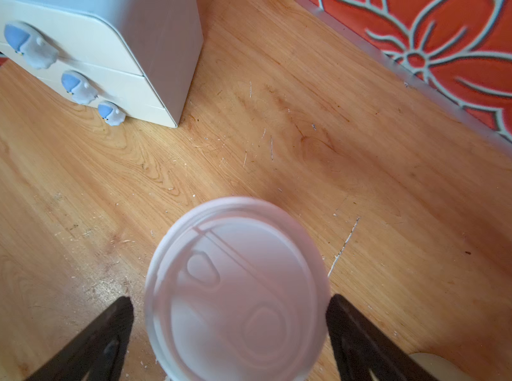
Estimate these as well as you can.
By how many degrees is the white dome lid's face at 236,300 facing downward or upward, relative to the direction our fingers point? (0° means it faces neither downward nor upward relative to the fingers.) 35 degrees up
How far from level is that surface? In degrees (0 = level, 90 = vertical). 3 degrees
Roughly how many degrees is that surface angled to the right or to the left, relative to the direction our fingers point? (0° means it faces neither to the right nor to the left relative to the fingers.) 0 degrees
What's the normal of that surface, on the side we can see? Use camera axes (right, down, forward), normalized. (0.11, -0.13, -0.98)
